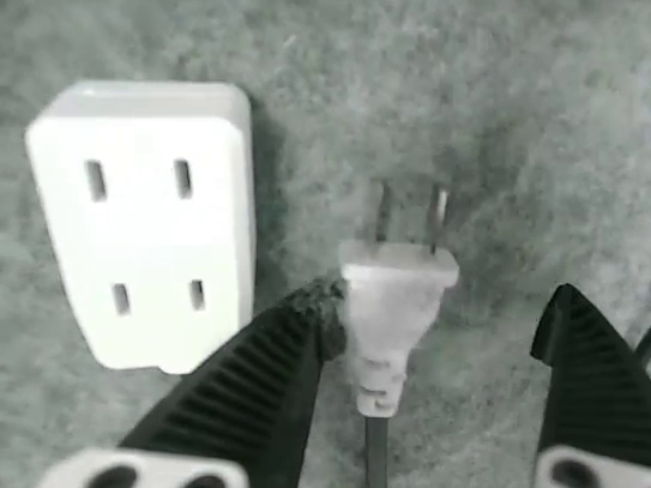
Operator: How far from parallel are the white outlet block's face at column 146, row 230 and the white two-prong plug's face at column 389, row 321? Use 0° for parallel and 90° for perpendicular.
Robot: 12°.
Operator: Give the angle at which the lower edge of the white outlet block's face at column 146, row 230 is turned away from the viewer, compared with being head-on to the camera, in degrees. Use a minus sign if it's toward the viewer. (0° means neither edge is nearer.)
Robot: 31
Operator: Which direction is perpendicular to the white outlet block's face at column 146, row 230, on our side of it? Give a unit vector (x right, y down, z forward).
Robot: (0.06, 0.53, -0.85)
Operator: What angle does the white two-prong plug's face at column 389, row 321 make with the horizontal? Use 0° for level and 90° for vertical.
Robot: 10°.
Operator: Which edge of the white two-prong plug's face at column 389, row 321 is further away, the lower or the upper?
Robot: The lower edge.
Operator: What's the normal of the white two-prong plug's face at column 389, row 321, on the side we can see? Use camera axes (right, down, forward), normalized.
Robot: (-0.10, 0.40, -0.91)
